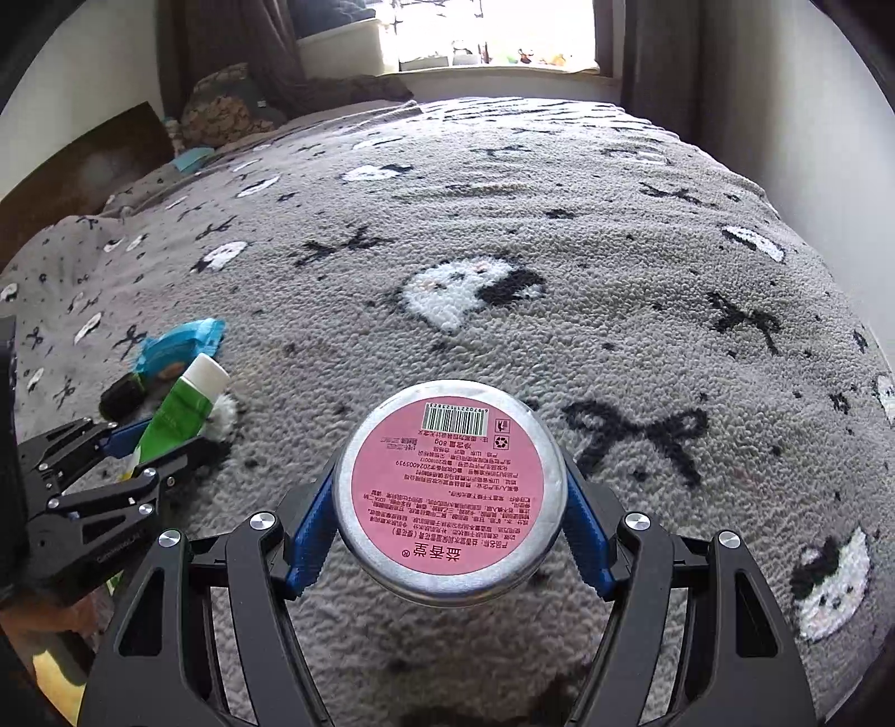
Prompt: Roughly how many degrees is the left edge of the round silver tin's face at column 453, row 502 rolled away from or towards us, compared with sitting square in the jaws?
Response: away by 4 degrees

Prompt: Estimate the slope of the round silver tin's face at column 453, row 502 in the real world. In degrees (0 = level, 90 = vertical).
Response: 3 degrees

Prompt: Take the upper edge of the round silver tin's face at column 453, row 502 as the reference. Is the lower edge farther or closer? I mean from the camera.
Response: closer

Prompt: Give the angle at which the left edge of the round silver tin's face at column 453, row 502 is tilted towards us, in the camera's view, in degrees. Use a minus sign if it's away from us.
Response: -3

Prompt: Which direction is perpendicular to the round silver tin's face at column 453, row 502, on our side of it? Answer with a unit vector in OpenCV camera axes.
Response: x=-0.06, y=-0.60, z=-0.80

